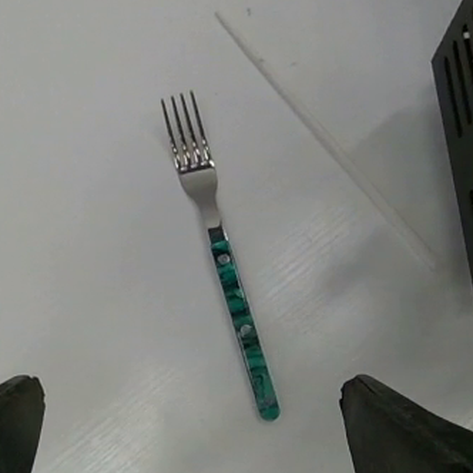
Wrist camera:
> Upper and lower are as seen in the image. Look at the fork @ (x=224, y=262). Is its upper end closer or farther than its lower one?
Farther.
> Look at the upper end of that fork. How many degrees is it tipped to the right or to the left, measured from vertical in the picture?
Left by 17°.
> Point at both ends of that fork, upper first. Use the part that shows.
(x=173, y=95) and (x=272, y=420)
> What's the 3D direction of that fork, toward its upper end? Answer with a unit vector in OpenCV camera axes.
[-0.29, -0.90, 0.33]
